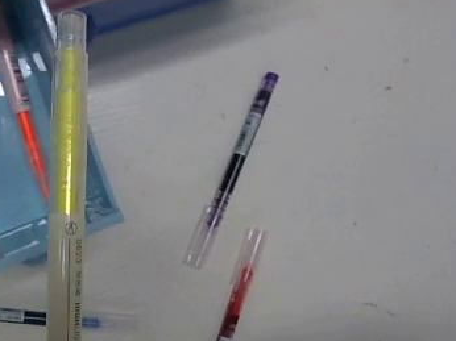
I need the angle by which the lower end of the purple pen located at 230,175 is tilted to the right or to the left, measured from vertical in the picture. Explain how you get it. Ends: lower 191,266; upper 274,73
Result: to the left by 23 degrees
